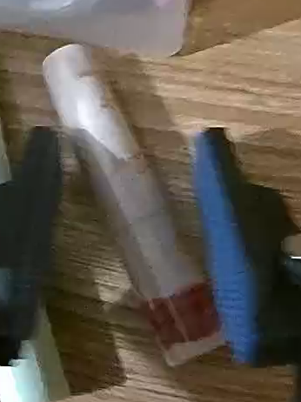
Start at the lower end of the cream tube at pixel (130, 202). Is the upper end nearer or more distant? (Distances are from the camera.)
more distant

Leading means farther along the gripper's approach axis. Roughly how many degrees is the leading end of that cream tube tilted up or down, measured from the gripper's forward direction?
34 degrees up

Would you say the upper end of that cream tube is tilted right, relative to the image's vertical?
no

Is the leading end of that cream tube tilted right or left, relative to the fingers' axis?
left

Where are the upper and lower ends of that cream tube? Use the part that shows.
(62, 47) and (203, 353)

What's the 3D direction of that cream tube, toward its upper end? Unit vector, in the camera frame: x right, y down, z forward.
[-0.40, -0.86, 0.31]

